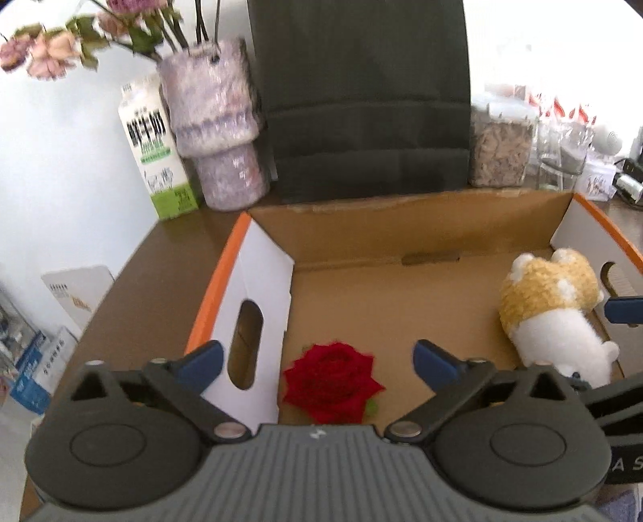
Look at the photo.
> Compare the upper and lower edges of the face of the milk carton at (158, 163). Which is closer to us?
the upper edge
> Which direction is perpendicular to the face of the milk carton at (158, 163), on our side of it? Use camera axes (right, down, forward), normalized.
[0.20, 0.58, -0.79]
